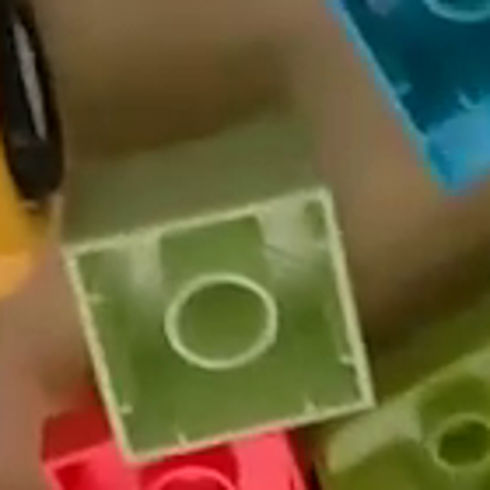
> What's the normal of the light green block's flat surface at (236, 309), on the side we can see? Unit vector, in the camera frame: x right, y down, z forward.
x=0.06, y=0.35, z=-0.93
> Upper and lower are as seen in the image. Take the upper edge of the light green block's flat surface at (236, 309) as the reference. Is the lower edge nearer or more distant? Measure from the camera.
More distant.
